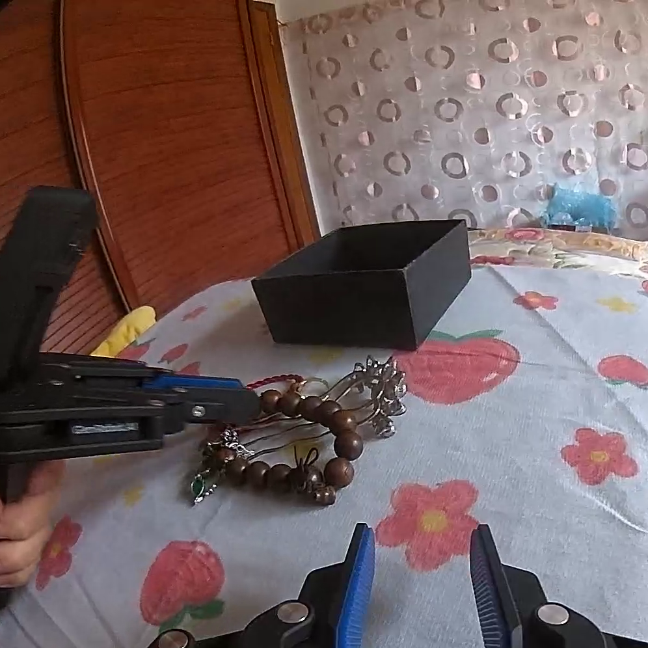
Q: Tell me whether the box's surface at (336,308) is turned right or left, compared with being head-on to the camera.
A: left
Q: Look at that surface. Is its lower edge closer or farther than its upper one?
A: farther
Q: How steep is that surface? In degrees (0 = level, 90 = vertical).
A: 90 deg
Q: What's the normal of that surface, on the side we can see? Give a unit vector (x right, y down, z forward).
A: x=-0.53, y=0.48, z=-0.70
